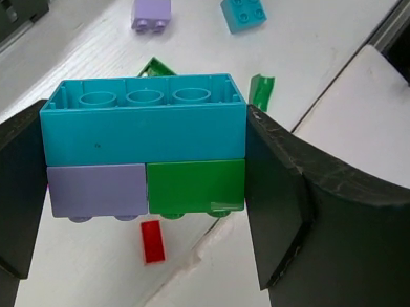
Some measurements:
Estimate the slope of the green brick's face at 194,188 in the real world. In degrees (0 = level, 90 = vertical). 33°
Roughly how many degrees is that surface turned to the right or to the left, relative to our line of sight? to the right by 5°
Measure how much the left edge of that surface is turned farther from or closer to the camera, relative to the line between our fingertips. closer to the camera by 1°
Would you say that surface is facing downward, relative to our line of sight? yep
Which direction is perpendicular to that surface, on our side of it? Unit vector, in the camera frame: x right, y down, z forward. [0.10, 0.52, -0.85]
